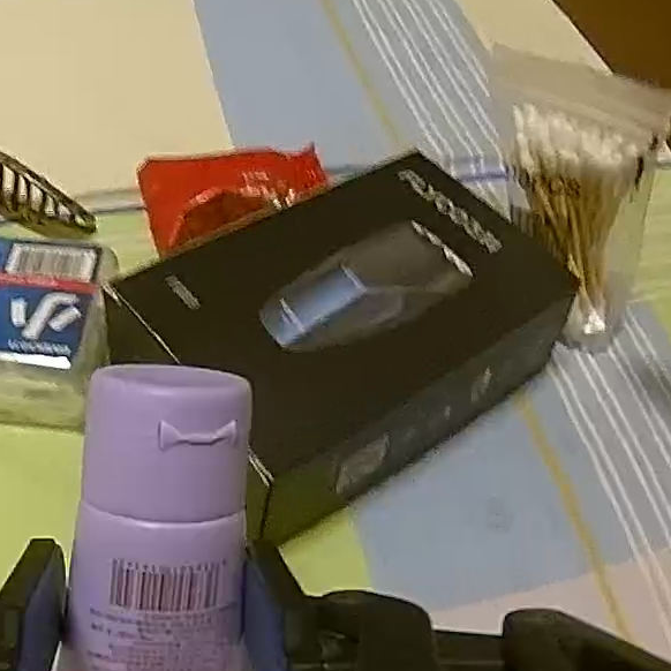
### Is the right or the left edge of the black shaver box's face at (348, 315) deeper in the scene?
right

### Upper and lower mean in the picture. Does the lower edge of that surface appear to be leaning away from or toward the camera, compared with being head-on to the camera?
toward

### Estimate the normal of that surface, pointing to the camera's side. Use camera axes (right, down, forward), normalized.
x=0.17, y=-0.64, z=-0.75

